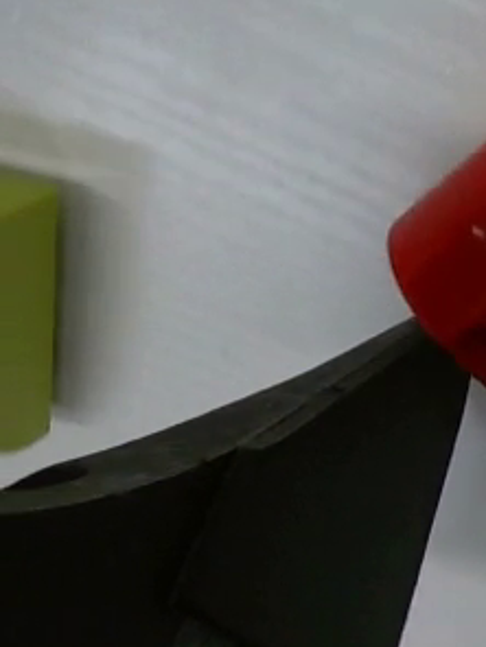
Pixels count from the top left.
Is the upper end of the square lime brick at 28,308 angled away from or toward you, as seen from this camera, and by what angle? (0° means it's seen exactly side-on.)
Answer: 28 deg toward.
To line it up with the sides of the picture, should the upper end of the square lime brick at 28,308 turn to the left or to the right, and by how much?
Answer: Turn it 2 deg left.
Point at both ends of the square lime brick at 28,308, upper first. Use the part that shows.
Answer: 33,172 and 22,448
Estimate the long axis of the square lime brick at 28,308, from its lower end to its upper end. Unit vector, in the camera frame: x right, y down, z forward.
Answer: x=0.07, y=-0.88, z=-0.48
